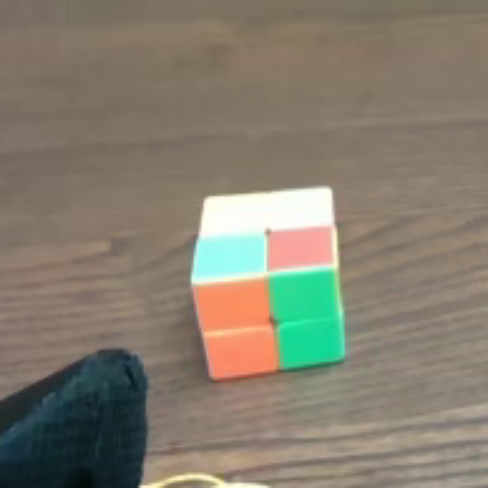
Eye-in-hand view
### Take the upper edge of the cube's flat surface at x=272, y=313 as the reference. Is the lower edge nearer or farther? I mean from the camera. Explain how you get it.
Normal (right, down, forward): [-0.04, 0.66, -0.75]
Result: farther

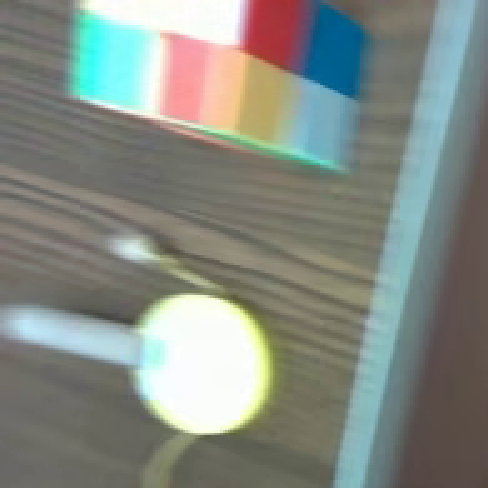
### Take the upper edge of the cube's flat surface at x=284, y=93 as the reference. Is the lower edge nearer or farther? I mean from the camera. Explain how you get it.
Normal (right, down, forward): [0.68, 0.20, -0.71]
Result: farther

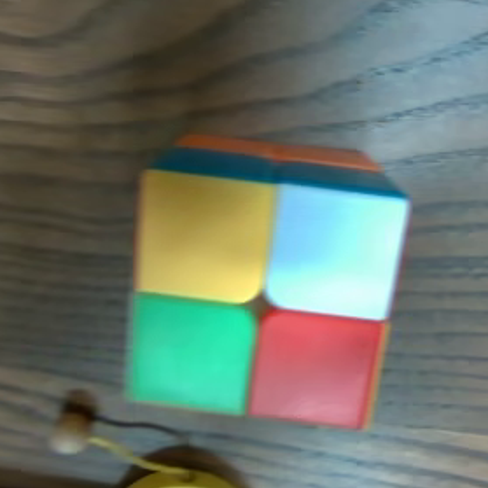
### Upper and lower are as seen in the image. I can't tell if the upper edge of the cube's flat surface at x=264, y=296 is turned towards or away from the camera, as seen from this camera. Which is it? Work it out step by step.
Normal (right, down, forward): [-0.07, 0.27, -0.96]
Result: towards the camera

